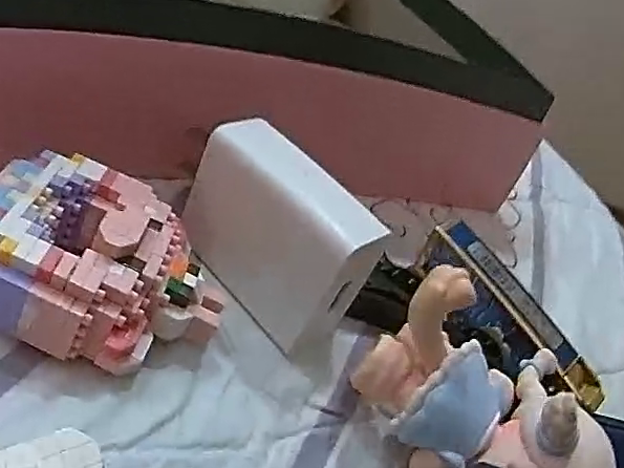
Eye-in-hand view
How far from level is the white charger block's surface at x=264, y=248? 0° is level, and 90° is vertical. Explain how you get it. Normal (right, down, forward): x=-0.57, y=0.20, z=-0.80
Up: x=0.42, y=-0.73, z=-0.54
Result: 88°
